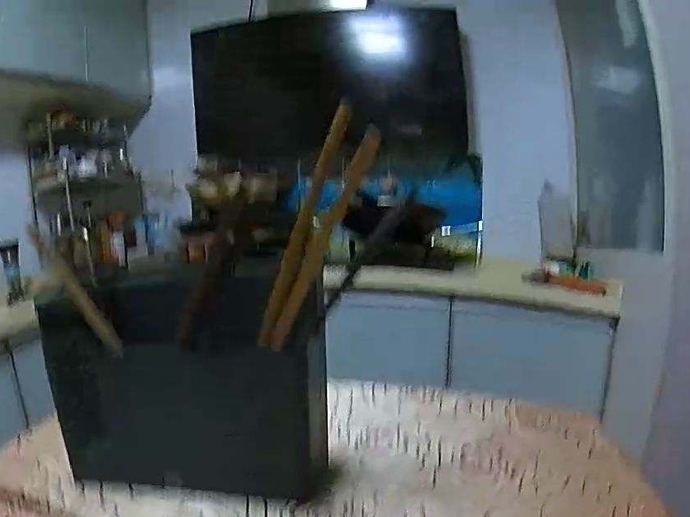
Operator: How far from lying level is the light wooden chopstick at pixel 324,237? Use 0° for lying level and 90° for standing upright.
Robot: 53°
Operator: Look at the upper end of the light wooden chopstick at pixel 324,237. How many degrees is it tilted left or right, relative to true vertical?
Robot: 25° right
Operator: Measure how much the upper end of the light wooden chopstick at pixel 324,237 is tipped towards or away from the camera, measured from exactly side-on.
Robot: 30° towards the camera
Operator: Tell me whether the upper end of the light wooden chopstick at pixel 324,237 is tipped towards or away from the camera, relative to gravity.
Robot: towards the camera
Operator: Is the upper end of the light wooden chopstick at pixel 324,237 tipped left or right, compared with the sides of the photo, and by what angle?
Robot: 25° right
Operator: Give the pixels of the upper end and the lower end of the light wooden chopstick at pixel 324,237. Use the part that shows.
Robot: 377,128 and 273,349
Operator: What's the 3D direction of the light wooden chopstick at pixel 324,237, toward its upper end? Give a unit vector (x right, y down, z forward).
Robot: (0.39, -0.78, -0.49)
